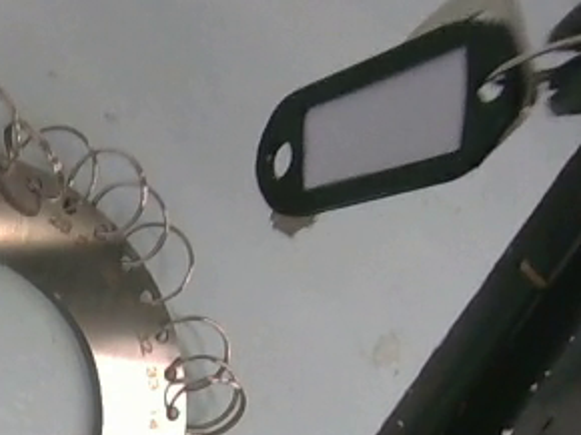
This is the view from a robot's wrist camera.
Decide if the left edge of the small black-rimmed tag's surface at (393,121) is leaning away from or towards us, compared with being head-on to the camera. away from us
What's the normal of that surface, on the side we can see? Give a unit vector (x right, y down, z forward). x=-0.71, y=0.04, z=-0.71
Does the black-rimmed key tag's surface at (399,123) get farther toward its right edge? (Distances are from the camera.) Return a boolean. false
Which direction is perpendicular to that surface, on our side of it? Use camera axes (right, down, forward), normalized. x=-0.71, y=0.04, z=-0.71
